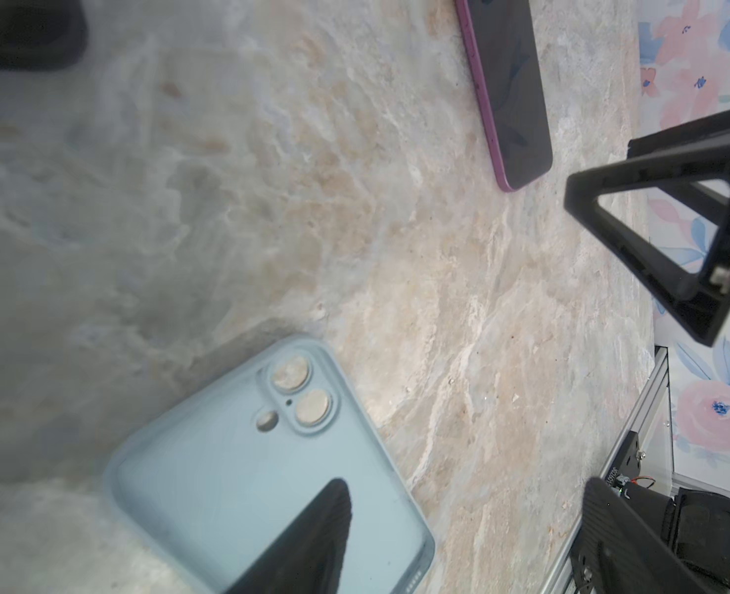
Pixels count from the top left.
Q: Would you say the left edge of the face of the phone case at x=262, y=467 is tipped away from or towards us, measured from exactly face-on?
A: Towards us
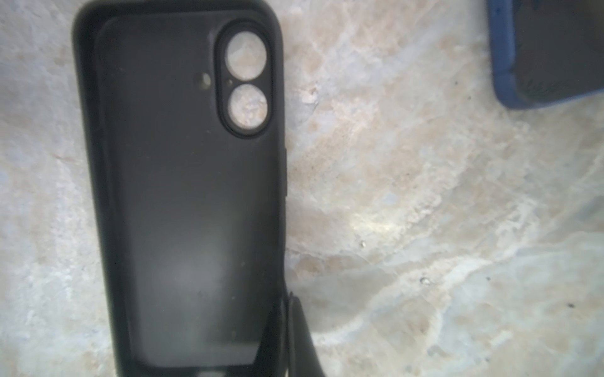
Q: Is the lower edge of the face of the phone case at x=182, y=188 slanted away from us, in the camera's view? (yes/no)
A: Yes
